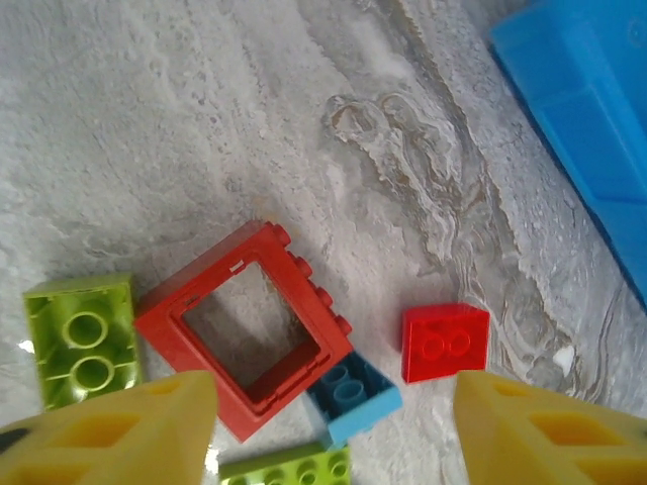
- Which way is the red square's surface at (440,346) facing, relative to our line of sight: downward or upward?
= Downward.
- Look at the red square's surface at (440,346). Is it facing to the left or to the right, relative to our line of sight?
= To the right.
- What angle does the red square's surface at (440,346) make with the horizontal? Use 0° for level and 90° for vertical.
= 2°.
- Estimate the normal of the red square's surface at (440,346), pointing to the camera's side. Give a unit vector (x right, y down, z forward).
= x=0.36, y=0.16, z=-0.92
